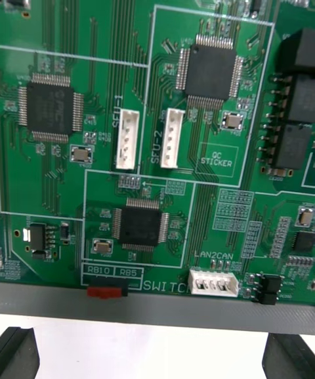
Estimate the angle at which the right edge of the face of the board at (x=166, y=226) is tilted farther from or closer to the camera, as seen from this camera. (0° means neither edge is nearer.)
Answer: 5° farther
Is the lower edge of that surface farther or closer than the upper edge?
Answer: farther
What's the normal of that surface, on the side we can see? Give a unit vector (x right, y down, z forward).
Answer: [0.05, 0.24, -0.97]
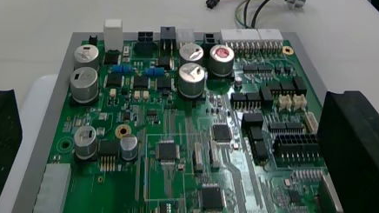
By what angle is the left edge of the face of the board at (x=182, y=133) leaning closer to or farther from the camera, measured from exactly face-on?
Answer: 4° closer
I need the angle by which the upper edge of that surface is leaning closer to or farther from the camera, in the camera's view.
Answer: 35° farther
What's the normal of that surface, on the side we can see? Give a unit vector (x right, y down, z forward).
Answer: [0.06, -0.62, -0.78]
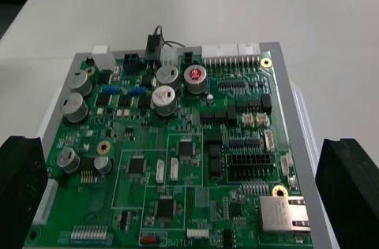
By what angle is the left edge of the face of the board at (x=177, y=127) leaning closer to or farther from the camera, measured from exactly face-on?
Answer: 9° farther
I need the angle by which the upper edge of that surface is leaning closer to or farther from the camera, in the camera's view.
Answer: 26° farther
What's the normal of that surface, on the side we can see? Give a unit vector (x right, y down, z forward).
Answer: [-0.12, -0.44, -0.89]
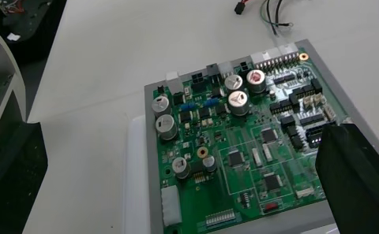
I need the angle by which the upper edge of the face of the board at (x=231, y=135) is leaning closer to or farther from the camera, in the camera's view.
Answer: 28° farther
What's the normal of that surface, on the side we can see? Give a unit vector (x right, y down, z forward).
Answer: [-0.23, -0.51, -0.83]
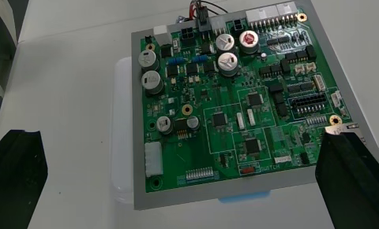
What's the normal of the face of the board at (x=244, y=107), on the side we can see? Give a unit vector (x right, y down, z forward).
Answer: [-0.18, -0.23, -0.96]
